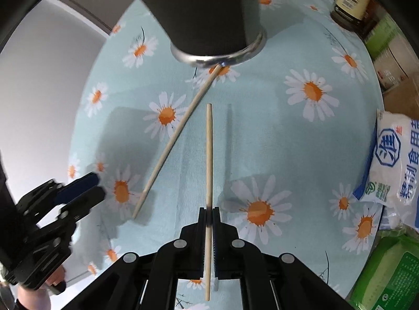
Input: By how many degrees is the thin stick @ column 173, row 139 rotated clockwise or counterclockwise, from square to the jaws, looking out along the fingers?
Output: CW by 31 degrees
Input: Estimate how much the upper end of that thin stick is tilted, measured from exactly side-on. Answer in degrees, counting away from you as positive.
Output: -6
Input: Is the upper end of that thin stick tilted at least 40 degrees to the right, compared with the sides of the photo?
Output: no
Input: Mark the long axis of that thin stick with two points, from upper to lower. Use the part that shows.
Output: column 220, row 65 and column 134, row 218
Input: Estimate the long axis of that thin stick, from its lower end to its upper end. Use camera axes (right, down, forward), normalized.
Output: x=0.51, y=-0.86, z=-0.04
